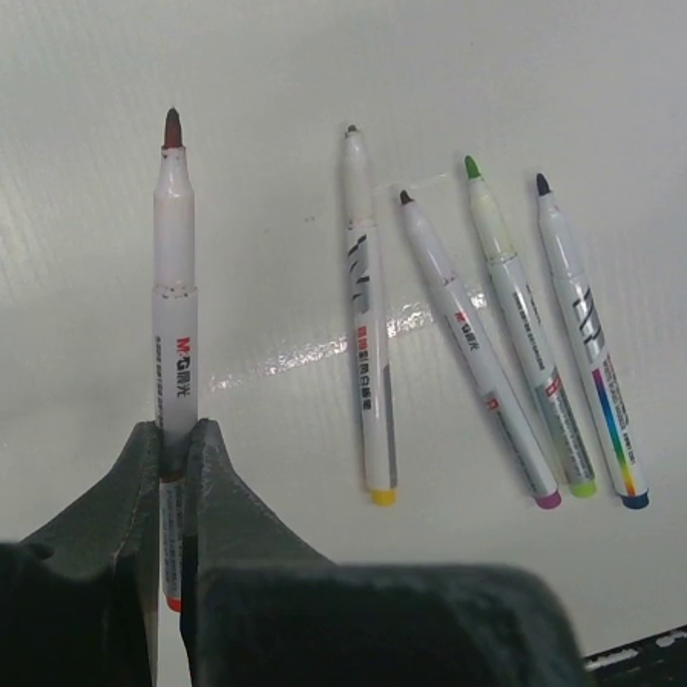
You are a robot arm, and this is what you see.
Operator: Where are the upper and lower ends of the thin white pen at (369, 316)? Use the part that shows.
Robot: (352, 126) and (384, 505)
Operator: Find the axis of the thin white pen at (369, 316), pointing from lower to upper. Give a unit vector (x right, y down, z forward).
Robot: x=-0.09, y=-0.96, z=-0.28
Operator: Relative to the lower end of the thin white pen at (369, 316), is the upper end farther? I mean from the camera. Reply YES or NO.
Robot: NO
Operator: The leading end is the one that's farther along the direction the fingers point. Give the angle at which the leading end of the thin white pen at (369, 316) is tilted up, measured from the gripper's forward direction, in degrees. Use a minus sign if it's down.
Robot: 56
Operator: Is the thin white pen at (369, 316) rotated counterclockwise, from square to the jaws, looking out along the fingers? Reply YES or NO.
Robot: YES
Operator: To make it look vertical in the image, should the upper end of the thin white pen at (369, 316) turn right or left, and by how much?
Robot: Turn it right by 5°.
